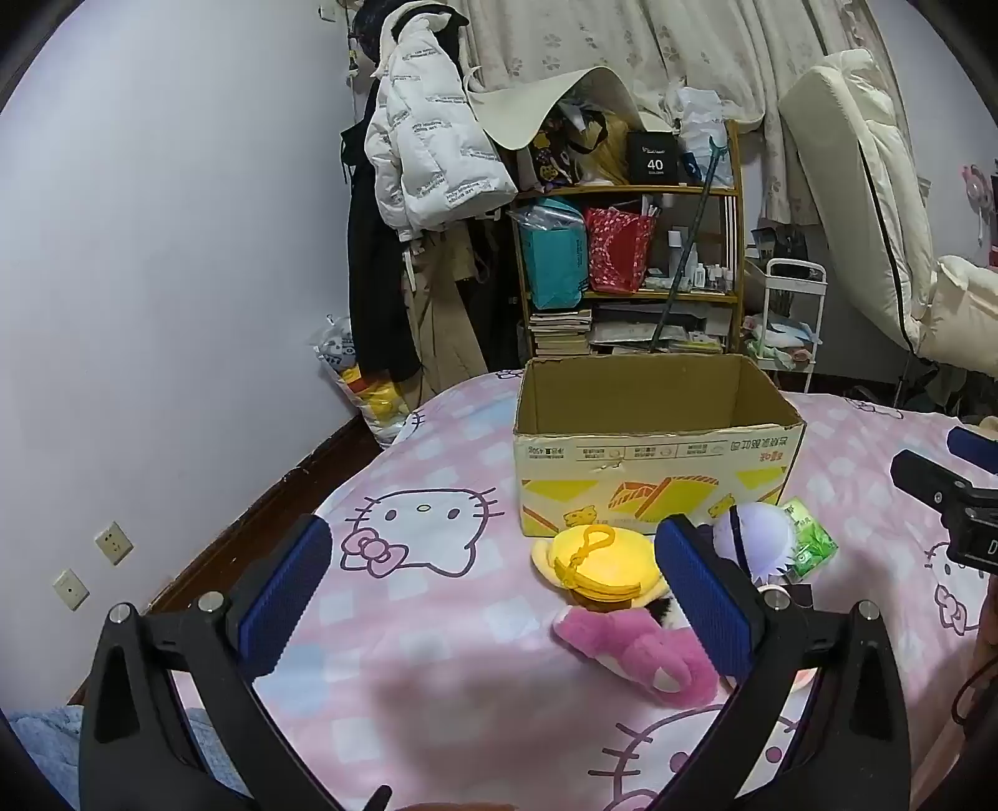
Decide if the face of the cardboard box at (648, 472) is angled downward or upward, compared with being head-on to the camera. down
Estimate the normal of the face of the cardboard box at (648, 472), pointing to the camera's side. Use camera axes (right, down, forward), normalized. x=-0.13, y=0.53, z=-0.84
